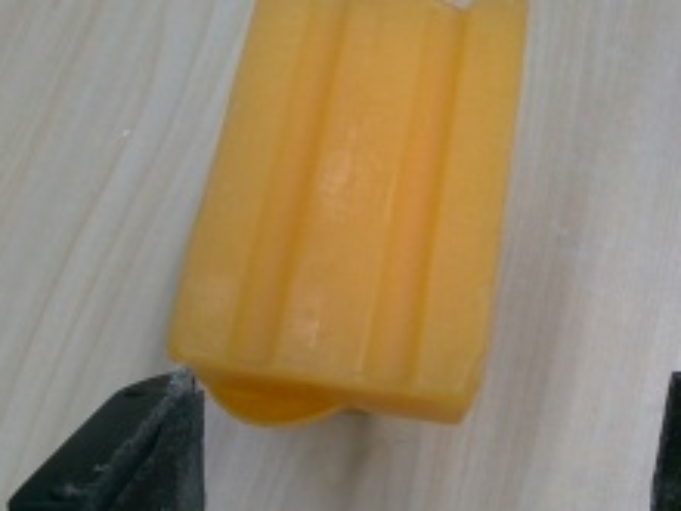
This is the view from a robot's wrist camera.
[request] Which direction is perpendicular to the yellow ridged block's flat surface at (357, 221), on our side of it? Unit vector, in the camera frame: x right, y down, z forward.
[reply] [-0.10, -0.43, -0.90]
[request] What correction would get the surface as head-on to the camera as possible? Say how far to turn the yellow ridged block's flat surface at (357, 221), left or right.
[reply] Turn it 5° right
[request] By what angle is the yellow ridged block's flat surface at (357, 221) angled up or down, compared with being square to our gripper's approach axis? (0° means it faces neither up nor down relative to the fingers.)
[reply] 33° up
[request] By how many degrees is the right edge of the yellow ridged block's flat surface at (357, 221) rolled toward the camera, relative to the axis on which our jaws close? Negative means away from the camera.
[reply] 3
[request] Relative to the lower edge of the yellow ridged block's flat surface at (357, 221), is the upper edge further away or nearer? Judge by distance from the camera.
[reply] Further away
